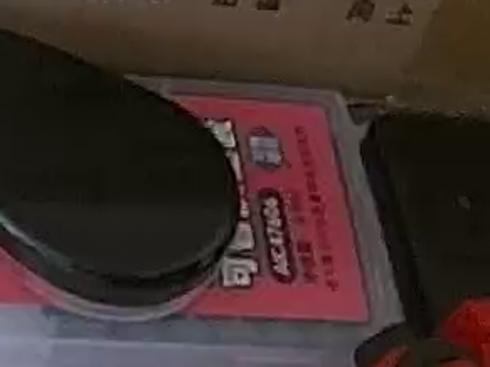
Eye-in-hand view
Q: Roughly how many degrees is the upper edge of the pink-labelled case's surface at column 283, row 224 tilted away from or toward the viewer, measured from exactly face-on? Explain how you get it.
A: Normal (right, down, forward): x=0.29, y=-0.59, z=-0.76
Result: 36° away.
